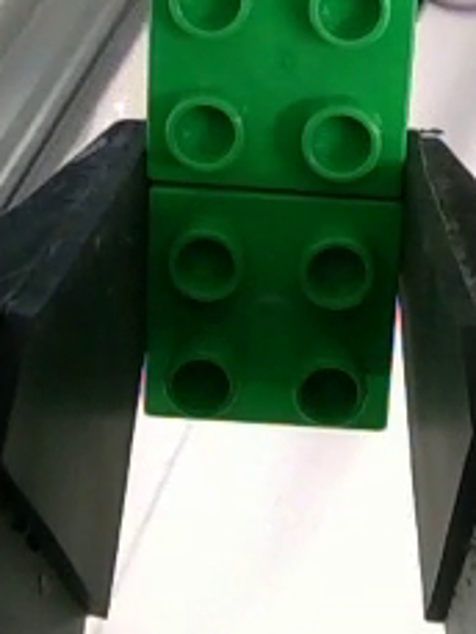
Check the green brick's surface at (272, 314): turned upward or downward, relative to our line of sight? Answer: Downward.
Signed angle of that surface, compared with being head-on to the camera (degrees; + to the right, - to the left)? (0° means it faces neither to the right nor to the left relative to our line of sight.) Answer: -3
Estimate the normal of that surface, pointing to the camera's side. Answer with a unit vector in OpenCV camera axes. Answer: x=-0.07, y=0.43, z=-0.90
